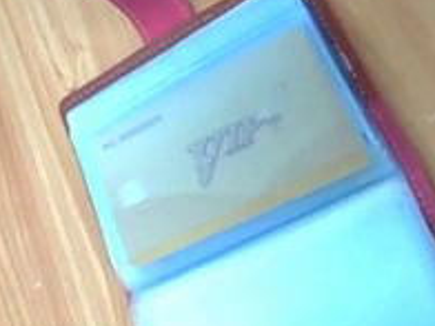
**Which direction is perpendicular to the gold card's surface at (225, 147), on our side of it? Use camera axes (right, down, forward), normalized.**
(-0.44, -0.22, -0.87)

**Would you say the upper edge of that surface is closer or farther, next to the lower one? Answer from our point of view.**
farther

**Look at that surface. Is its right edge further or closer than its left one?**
closer

